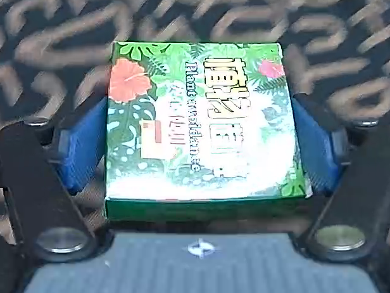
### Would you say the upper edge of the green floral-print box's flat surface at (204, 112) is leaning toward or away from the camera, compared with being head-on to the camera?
away from the camera

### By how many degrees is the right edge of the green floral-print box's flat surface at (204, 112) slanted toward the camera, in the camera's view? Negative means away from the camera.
-5

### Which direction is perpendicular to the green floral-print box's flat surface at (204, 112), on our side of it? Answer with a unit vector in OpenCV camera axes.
(0.06, -0.52, -0.85)

